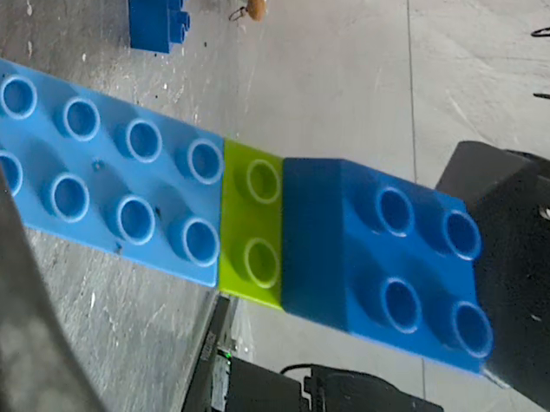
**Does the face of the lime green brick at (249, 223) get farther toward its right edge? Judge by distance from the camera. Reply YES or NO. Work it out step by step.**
Normal (right, down, forward): [0.58, 0.05, -0.81]
Result: YES

